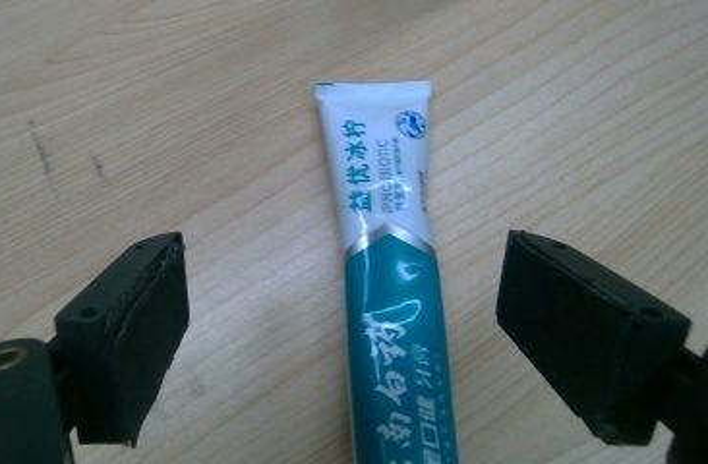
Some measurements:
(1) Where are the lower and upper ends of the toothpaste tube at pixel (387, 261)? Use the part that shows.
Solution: (403, 463) and (372, 74)
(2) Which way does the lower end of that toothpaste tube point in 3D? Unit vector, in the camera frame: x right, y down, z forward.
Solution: [0.05, 0.94, -0.33]
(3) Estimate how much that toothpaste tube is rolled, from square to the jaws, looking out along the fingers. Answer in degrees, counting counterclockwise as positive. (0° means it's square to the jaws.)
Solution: 1
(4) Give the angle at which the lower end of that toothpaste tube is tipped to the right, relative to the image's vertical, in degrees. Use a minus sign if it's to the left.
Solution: 5
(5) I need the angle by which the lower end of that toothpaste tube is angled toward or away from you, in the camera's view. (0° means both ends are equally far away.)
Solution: Toward me by 18°
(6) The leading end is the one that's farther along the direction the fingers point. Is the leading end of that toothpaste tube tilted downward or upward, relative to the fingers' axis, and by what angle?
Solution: Upward by 52°
